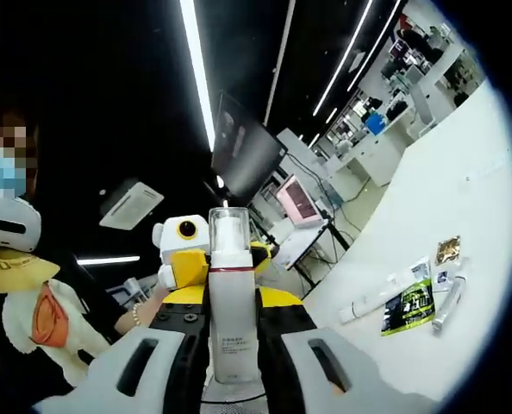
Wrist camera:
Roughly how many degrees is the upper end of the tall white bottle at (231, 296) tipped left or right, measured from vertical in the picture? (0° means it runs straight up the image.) 3° left
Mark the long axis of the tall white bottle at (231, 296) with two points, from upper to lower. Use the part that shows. (228, 207) and (236, 382)
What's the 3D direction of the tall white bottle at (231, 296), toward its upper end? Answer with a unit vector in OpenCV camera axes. (-0.08, -0.94, 0.33)
